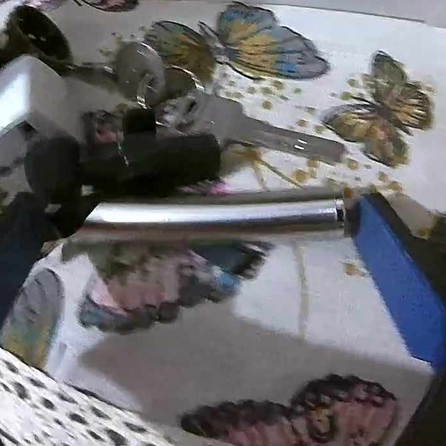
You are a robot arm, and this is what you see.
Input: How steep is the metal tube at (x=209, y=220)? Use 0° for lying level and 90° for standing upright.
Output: 0°
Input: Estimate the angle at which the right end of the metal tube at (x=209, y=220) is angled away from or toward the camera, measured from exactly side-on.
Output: 7° toward
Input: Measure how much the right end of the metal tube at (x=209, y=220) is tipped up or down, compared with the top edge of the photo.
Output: 3° up
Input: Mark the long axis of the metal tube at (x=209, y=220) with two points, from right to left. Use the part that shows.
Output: (x=345, y=208) and (x=71, y=222)
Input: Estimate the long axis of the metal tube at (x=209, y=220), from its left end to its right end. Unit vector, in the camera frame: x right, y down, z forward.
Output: [1.00, -0.05, -0.08]
